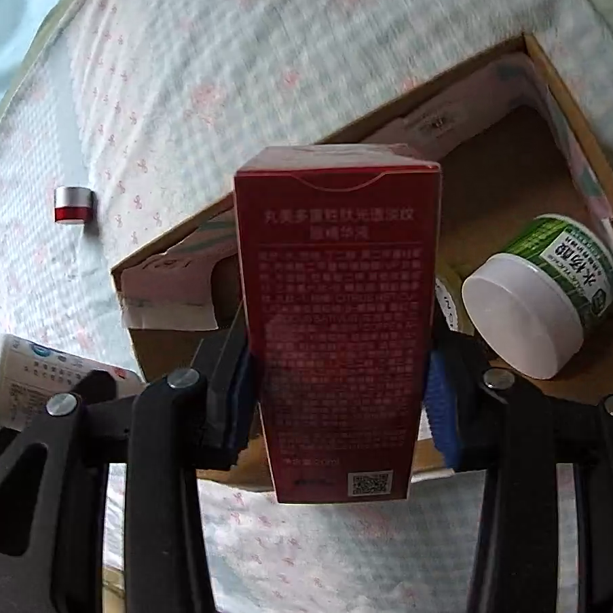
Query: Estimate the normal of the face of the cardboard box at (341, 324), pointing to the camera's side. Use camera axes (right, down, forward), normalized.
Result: (-0.05, 0.42, -0.90)
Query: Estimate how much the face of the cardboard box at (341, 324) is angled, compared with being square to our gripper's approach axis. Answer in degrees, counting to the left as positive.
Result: -1
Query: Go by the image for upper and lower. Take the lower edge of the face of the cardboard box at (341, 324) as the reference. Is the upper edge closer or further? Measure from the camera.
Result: closer
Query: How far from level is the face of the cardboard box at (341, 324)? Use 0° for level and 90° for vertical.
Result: 33 degrees
